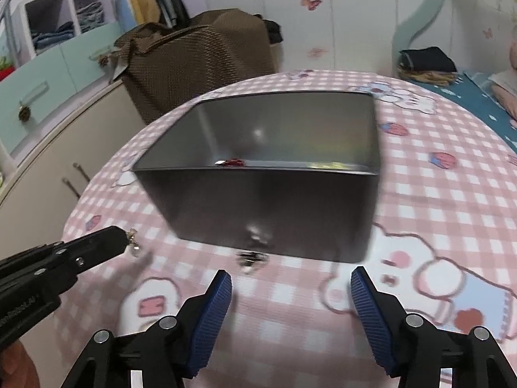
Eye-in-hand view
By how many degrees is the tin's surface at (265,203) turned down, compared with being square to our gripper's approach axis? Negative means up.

36

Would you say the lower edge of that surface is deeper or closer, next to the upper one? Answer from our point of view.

deeper

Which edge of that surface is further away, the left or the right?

left

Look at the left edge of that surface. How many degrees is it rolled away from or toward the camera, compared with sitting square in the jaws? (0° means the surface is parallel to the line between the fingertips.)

13 degrees away

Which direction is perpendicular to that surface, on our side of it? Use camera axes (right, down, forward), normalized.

[-0.30, 0.69, -0.66]

